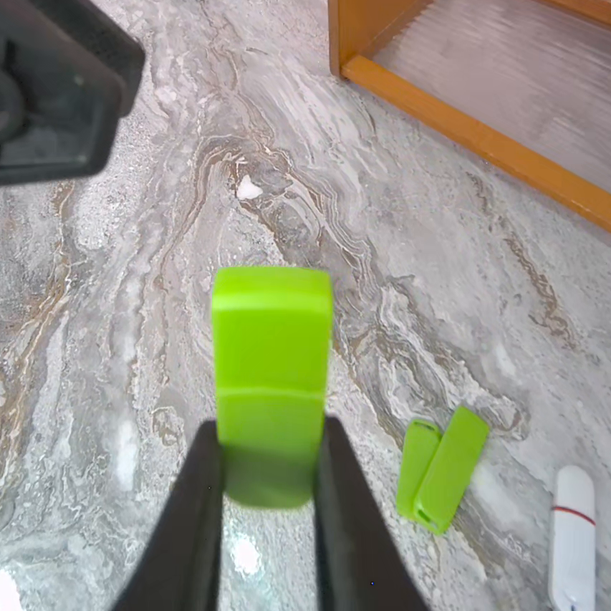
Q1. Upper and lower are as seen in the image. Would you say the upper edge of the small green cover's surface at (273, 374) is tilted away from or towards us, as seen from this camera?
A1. Towards us

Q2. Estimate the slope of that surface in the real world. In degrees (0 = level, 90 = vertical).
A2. 65 deg

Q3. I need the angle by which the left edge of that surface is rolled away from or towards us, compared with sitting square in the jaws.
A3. Away from us by 4 deg

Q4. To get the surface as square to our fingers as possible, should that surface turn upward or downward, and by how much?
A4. Turn it upward by 2 deg

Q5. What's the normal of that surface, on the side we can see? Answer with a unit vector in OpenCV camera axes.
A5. [0.00, 0.68, -0.73]

